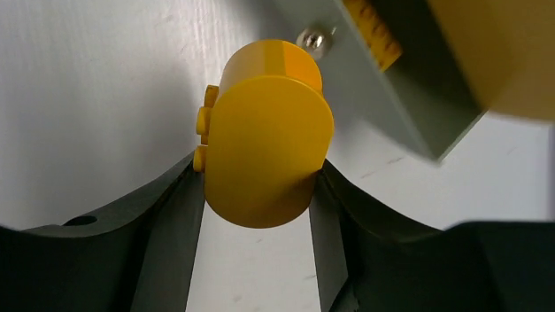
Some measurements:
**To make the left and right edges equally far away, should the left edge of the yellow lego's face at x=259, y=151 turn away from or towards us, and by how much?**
turn it 3° away from us

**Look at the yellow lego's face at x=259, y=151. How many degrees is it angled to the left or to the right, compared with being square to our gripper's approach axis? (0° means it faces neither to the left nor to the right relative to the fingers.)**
5° right

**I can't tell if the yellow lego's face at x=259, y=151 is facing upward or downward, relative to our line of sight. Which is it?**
down

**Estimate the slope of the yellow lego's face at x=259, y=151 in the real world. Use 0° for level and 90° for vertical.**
28°

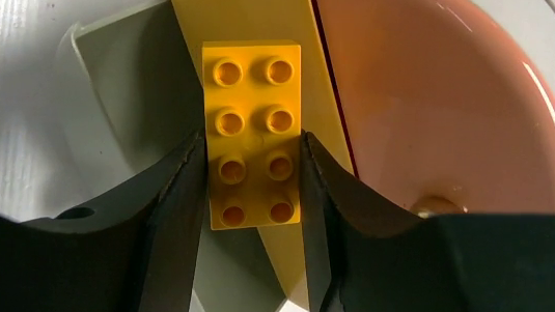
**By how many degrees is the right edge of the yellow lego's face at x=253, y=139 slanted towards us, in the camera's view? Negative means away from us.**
-4

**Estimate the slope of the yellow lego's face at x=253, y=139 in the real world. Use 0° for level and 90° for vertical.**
42°

